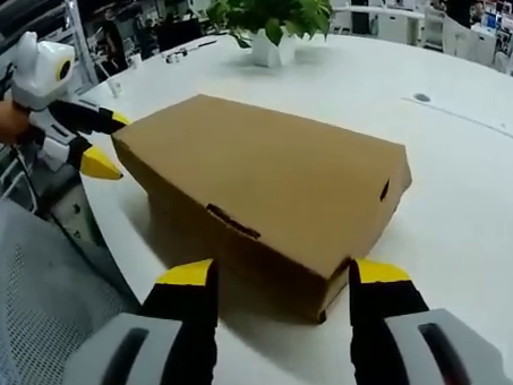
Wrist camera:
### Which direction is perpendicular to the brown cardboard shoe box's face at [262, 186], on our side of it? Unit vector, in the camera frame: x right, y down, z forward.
x=-0.13, y=-0.71, z=-0.69

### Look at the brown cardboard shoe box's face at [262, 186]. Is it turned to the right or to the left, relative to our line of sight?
Left

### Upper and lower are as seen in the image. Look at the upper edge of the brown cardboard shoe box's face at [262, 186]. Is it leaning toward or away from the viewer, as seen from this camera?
Away

